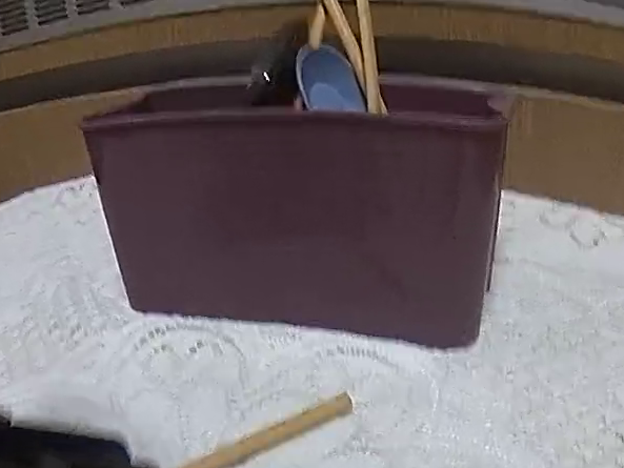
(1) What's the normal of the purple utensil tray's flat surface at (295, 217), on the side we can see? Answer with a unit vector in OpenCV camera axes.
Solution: (-0.31, 0.39, -0.86)
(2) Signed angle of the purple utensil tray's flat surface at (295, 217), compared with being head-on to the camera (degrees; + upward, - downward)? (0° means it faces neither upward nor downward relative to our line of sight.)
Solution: -23
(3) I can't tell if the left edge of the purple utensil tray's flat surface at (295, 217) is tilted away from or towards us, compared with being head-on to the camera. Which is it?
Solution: Away.
